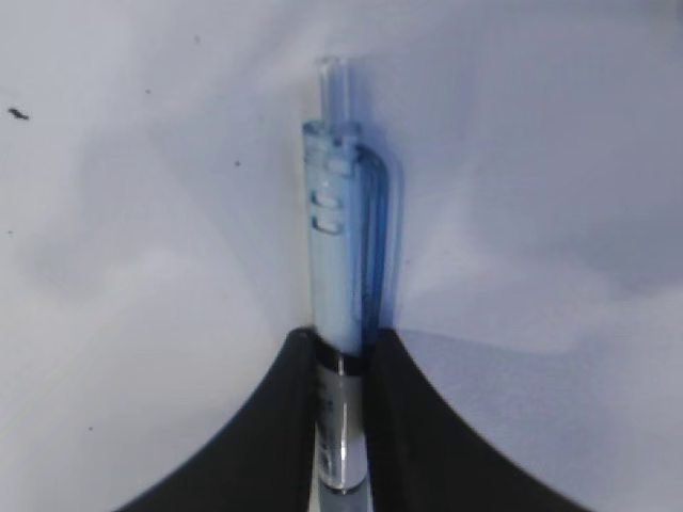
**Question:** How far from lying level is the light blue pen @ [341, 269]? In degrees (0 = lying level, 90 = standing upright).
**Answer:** 5 degrees

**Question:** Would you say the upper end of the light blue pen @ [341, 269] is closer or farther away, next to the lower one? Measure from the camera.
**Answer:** Closer

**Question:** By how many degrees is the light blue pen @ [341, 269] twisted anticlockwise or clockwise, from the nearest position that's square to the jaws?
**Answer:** 0 degrees

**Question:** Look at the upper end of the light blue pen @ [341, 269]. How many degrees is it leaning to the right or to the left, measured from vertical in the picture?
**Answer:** 0 degrees

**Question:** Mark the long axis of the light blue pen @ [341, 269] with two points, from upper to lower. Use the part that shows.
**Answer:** [340, 58] and [342, 493]

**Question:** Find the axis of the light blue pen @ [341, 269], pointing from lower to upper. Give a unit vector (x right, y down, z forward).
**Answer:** [0.00, -0.94, -0.35]

